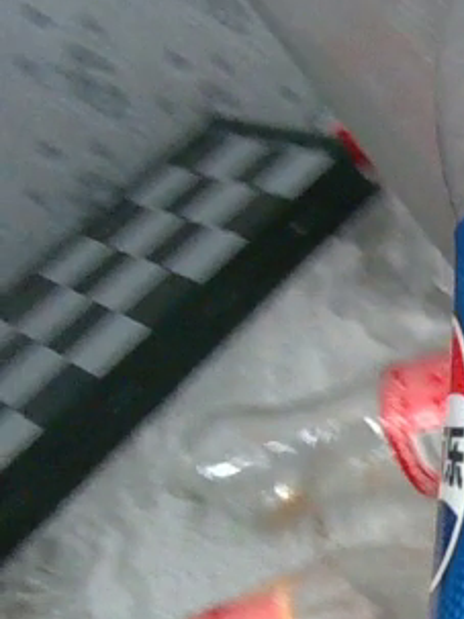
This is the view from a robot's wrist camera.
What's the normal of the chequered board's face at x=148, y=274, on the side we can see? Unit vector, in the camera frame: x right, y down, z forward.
[-0.59, -0.67, -0.46]
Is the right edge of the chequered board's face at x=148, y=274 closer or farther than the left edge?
closer
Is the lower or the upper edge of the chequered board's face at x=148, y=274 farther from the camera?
the upper edge
